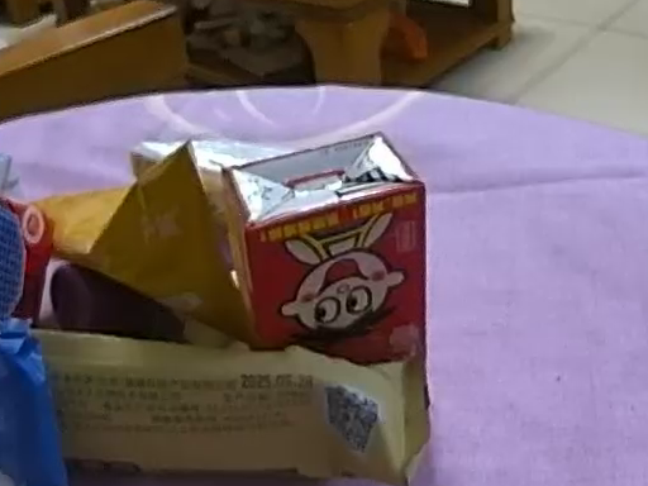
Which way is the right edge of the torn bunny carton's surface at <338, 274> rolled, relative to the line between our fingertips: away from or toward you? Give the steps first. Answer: Normal (right, down, forward): x=0.29, y=0.46, z=-0.84
Line between the fingertips: x=1.00, y=0.00, z=-0.01
Result: Away
